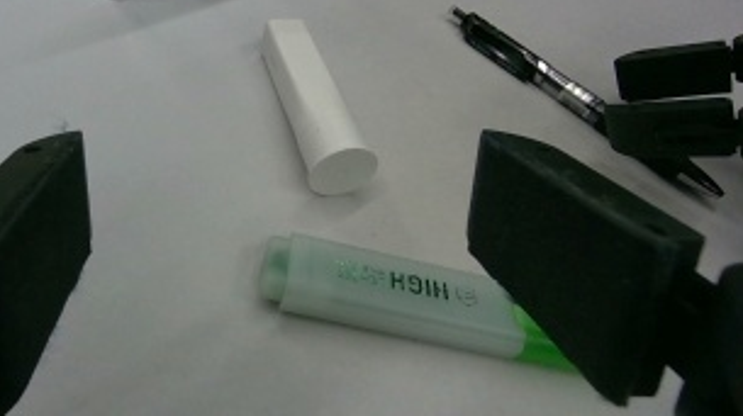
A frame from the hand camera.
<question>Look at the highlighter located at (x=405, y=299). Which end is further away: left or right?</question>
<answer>right</answer>
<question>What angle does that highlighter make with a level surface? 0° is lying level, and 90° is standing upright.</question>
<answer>0 degrees</answer>
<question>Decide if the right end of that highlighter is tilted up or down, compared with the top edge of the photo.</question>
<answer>down</answer>
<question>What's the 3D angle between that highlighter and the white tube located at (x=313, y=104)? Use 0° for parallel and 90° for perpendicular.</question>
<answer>68 degrees</answer>
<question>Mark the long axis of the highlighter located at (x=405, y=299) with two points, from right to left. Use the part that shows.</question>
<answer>(x=576, y=341) and (x=262, y=264)</answer>
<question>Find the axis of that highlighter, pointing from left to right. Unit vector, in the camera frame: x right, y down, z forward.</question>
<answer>(0.95, 0.22, 0.23)</answer>
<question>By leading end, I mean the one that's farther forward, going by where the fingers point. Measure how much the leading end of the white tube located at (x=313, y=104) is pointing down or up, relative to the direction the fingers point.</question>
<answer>up by 27 degrees</answer>
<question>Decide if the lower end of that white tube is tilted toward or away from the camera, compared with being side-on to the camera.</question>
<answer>toward</answer>
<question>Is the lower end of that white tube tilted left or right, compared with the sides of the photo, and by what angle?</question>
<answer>right by 23 degrees</answer>
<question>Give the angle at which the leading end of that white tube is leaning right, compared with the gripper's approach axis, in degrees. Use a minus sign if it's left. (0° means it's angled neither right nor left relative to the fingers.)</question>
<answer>-12</answer>
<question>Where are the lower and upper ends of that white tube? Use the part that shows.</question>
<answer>(x=350, y=191) and (x=276, y=18)</answer>
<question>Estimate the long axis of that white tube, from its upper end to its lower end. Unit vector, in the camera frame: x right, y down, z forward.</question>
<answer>(0.34, 0.79, -0.52)</answer>
